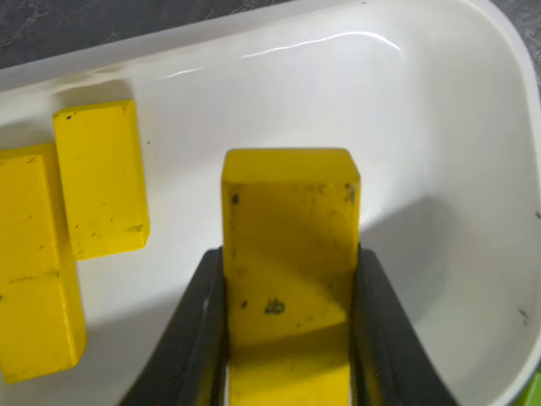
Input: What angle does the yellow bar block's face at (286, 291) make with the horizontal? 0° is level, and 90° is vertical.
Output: 8 deg
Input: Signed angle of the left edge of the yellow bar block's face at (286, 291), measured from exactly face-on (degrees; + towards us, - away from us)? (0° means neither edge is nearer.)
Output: 4
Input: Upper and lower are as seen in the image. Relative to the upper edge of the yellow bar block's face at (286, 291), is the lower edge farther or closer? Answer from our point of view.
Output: Farther
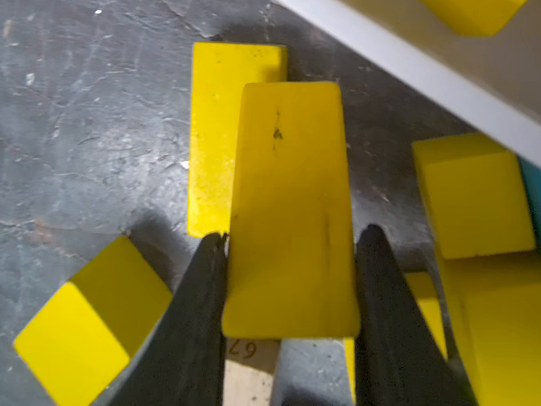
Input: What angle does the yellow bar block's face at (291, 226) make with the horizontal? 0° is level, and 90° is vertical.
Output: 34 deg
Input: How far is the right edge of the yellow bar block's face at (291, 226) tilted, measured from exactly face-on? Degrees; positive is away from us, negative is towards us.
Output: -5
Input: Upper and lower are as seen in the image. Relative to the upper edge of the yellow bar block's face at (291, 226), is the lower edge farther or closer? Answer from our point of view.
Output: Closer
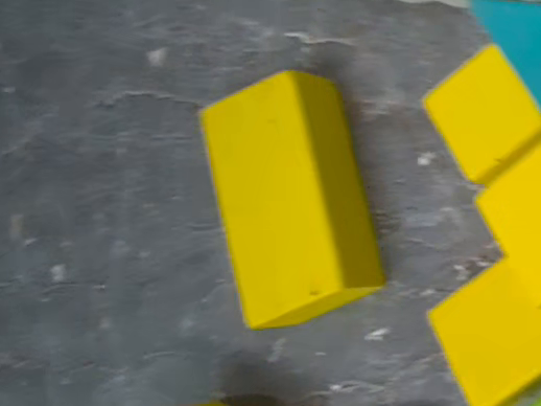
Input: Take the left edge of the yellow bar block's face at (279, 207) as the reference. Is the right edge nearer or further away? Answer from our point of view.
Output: Nearer
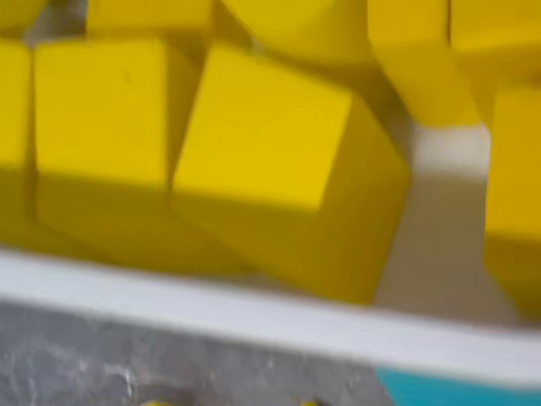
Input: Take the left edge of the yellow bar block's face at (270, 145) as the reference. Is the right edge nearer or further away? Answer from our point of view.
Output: Nearer
